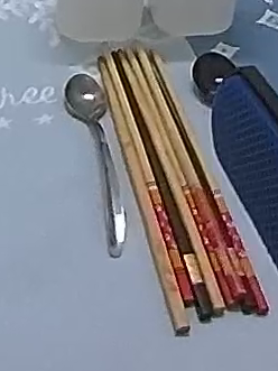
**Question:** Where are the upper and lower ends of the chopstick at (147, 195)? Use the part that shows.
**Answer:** (102, 55) and (187, 333)

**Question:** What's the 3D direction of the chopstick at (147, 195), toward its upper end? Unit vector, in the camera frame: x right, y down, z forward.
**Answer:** x=-0.23, y=-0.71, z=0.67

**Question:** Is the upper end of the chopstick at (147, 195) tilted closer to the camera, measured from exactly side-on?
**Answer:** no

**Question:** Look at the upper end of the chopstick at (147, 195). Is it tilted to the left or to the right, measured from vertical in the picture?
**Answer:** left

